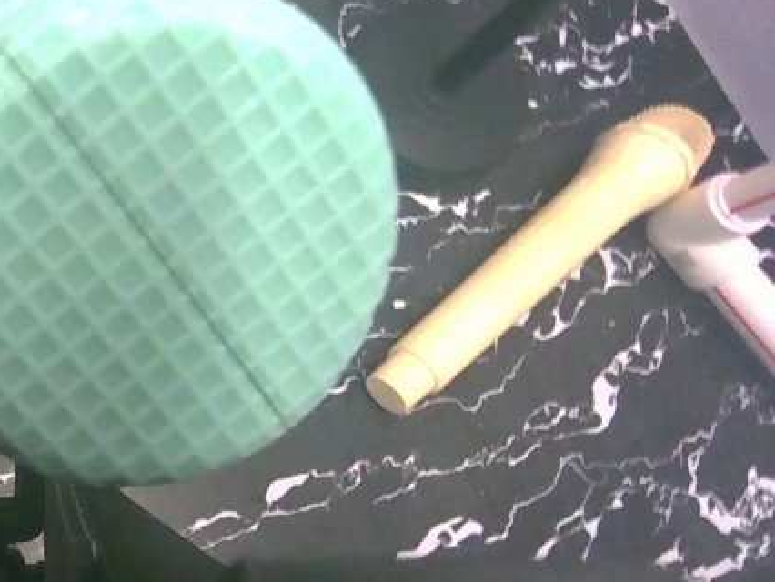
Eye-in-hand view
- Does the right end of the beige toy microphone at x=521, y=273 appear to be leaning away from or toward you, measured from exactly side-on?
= away
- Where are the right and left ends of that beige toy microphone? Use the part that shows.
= x=697, y=113 and x=380, y=403
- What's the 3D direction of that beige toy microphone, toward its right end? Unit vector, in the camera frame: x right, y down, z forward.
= [0.63, -0.62, 0.47]
